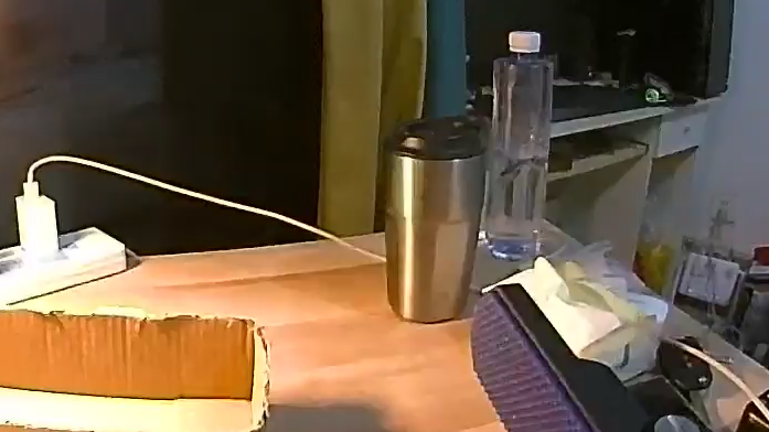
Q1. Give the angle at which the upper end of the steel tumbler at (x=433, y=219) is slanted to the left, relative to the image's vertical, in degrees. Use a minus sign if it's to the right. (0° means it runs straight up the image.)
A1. -3

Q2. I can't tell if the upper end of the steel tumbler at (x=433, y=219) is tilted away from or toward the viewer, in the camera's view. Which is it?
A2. Toward the viewer

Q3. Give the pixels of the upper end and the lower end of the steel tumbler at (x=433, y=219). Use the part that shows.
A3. (x=437, y=114) and (x=425, y=323)

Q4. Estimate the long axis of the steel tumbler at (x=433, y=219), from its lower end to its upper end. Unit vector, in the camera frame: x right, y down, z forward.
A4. x=0.02, y=-0.93, z=-0.37

